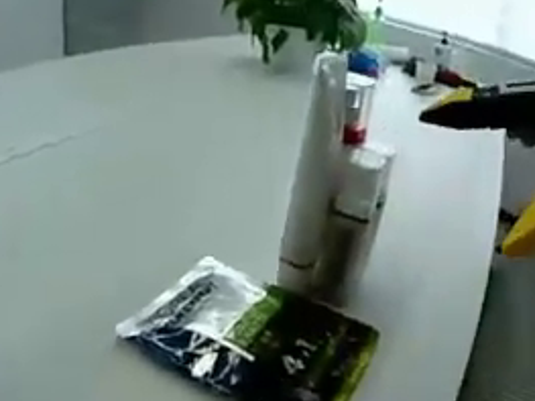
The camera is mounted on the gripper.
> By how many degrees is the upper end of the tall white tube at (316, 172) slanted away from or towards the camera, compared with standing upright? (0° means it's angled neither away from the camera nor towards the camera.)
0 deg.
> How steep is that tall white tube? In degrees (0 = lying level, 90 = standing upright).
89 deg.
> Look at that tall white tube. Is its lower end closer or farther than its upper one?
Farther.
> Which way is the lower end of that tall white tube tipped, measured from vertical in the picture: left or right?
Left.
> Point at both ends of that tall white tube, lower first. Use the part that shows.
(289, 289) and (336, 53)
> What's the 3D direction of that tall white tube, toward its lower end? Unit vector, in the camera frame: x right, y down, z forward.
[-0.14, 0.87, 0.48]
